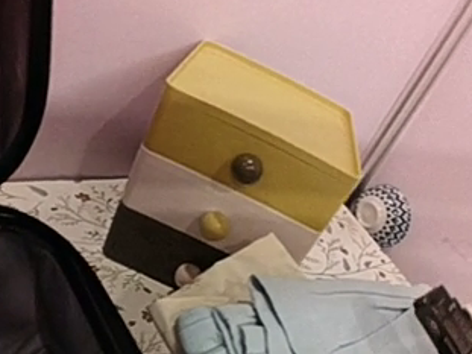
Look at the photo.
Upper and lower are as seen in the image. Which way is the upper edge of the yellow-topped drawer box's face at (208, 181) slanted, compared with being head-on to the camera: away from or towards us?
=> towards
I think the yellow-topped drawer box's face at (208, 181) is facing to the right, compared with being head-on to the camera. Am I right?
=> no
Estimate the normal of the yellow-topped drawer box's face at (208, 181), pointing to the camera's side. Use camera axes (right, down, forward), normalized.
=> [-0.14, 0.44, -0.89]
